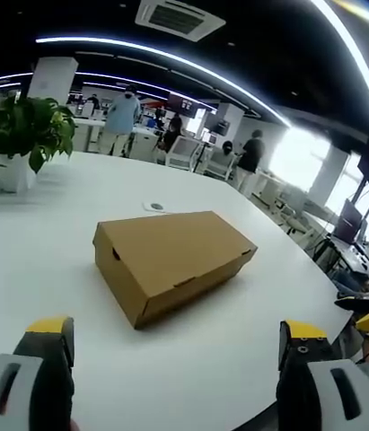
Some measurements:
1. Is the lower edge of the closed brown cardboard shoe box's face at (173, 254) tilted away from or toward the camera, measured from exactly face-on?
Toward.
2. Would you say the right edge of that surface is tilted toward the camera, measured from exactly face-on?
No.
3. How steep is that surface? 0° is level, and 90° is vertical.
1°.
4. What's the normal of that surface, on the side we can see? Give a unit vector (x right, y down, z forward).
(0.34, -0.84, -0.42)
